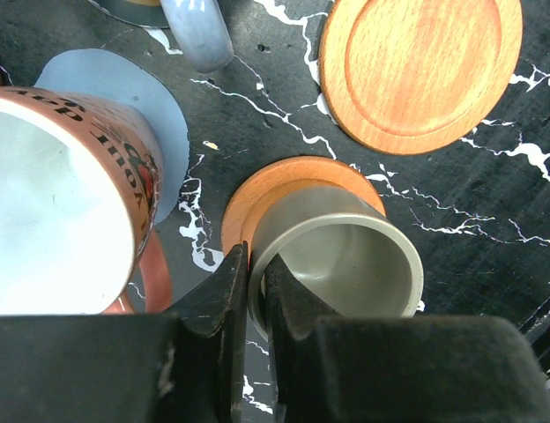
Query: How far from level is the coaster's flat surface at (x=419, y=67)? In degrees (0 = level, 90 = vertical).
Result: 1 deg.
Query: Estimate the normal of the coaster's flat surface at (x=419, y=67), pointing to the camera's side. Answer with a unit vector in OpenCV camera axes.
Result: [0.05, 0.38, -0.92]
